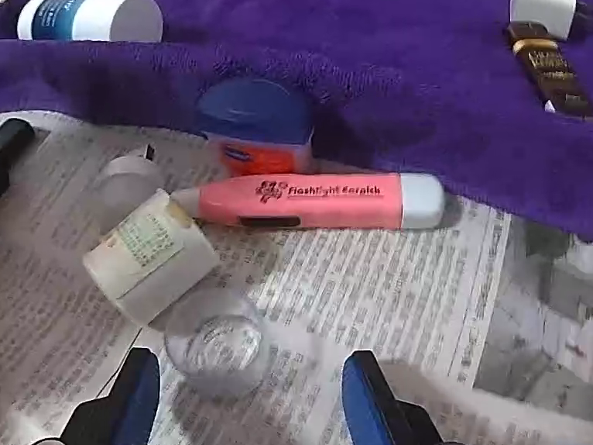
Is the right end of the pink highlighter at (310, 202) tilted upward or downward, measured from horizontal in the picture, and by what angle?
2 degrees up.
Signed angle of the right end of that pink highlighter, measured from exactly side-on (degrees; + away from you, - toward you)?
-4
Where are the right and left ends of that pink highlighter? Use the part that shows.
(447, 199) and (173, 207)
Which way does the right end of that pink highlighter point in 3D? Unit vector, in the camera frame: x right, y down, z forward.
[1.00, -0.02, -0.09]
